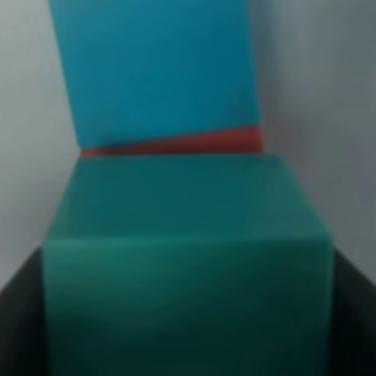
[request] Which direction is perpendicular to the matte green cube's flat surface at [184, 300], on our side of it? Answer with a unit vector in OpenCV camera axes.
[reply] (0.05, 0.26, -0.96)
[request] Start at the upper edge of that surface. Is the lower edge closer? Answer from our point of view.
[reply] No.
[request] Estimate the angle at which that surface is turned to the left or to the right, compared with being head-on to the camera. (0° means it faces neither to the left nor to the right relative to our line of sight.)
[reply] Right by 3°.
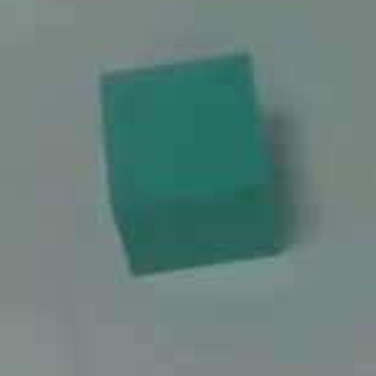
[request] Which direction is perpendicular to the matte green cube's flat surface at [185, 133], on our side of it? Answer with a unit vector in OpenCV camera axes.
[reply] (-0.10, -0.52, -0.85)
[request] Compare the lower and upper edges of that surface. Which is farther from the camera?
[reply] Upper.
